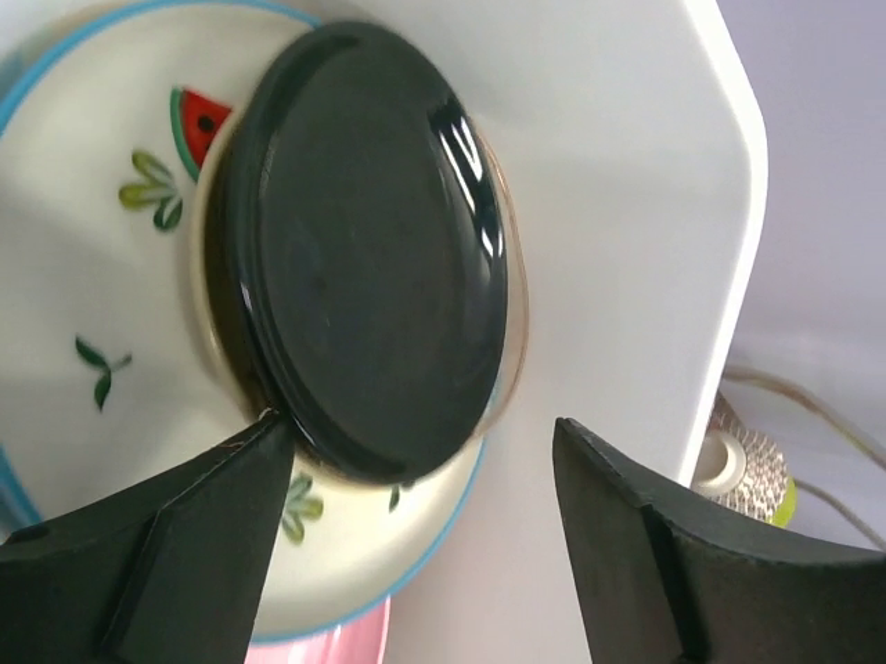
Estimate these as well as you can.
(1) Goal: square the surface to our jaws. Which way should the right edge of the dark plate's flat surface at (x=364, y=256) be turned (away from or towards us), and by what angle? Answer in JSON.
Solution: {"turn": "towards", "degrees": 52}
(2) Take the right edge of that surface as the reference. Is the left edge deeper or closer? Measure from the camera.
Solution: Closer.
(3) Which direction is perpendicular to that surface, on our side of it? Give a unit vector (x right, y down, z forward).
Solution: (0.79, -0.01, -0.61)
